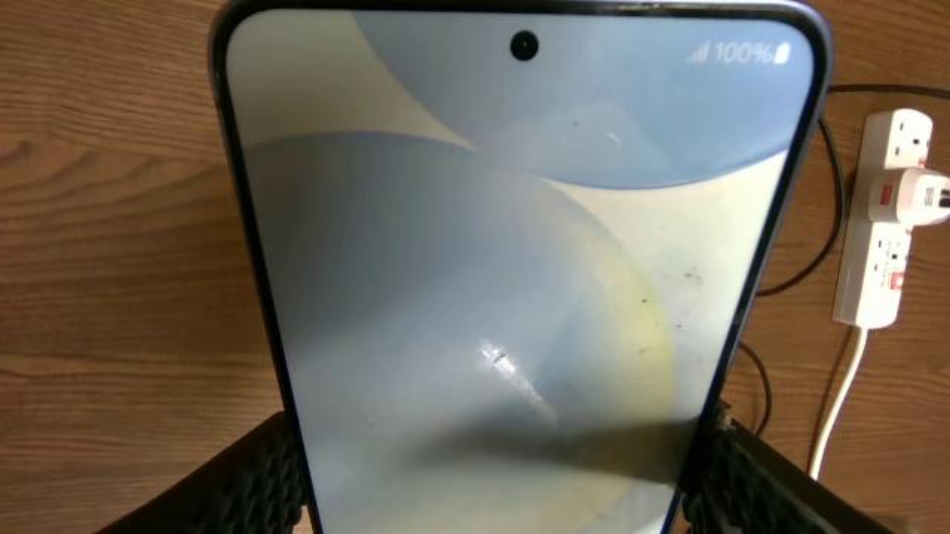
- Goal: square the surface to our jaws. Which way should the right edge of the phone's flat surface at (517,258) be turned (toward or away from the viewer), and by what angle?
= turn it 1 degree away from the viewer
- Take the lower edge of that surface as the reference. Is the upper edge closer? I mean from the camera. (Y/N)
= Y
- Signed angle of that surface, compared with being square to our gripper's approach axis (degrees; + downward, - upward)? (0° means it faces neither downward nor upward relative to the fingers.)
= 2
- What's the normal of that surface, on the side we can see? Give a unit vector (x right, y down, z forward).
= [-0.02, 0.47, -0.88]
